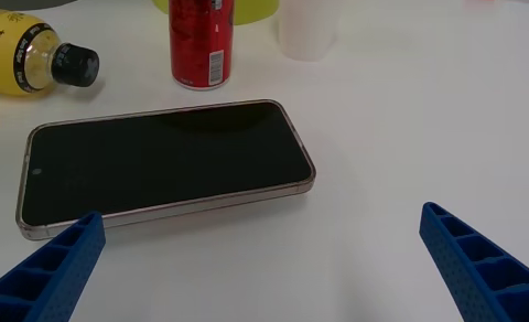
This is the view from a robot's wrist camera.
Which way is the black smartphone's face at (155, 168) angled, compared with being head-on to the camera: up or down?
Up.

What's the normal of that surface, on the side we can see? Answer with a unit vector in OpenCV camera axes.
[0.06, -0.69, -0.72]

